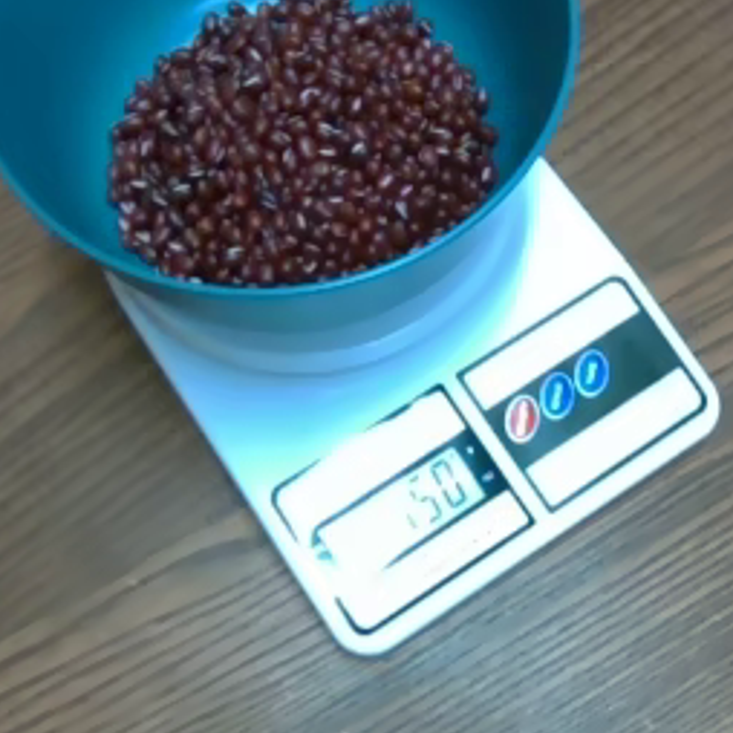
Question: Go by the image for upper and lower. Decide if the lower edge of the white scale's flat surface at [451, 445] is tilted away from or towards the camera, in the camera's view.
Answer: Towards.

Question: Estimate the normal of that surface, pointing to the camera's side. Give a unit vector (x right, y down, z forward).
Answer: [0.00, -0.30, -0.96]

